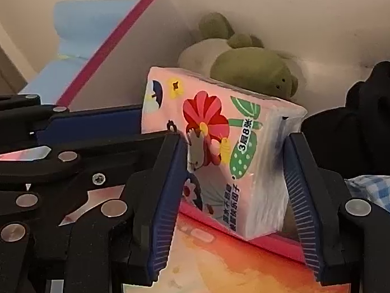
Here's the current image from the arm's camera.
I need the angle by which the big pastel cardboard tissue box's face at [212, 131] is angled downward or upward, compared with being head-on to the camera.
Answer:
3 degrees down
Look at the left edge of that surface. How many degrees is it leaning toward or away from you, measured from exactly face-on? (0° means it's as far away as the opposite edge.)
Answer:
46 degrees away
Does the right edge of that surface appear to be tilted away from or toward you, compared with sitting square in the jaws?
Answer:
toward
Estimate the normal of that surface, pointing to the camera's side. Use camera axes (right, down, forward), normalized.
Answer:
(-0.75, 0.06, -0.66)
